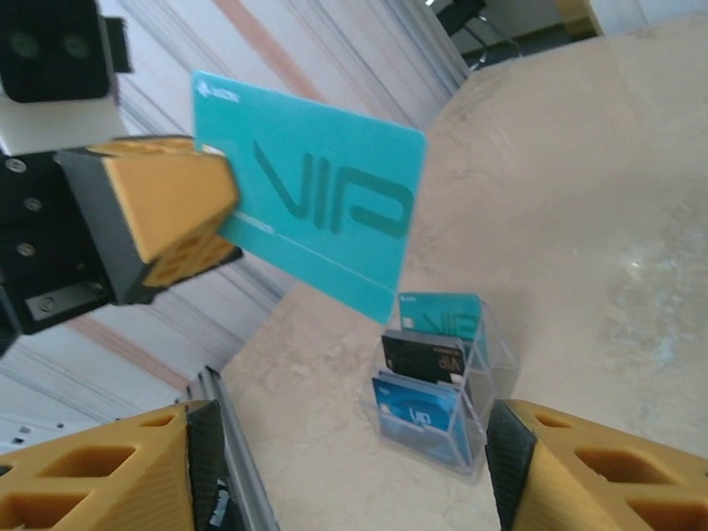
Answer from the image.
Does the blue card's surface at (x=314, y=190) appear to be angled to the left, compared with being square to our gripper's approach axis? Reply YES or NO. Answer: YES
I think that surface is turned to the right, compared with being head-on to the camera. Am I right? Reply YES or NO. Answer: NO
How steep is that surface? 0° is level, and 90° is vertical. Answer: 55 degrees
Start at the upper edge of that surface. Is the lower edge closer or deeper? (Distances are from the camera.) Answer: deeper
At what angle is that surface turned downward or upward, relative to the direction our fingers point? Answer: up by 8 degrees
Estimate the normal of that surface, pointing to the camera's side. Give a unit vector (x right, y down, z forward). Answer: [-0.60, 0.27, -0.75]
